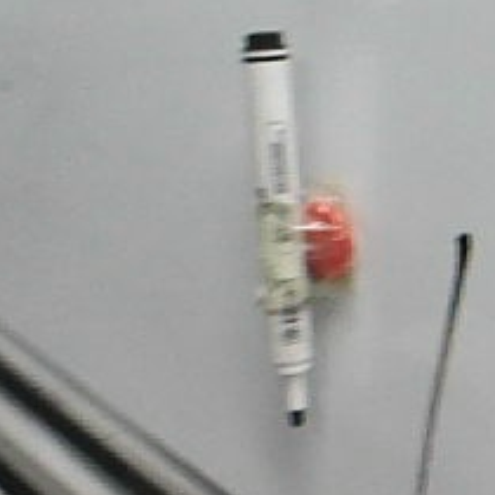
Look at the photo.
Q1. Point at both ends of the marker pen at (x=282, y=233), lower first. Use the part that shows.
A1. (x=296, y=425) and (x=267, y=31)

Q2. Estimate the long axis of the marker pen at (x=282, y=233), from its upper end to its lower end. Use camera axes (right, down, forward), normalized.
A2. (0.07, 0.96, 0.26)

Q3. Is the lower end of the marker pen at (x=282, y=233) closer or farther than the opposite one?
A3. farther

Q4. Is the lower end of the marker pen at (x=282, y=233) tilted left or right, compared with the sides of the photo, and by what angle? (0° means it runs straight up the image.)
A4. 4° right

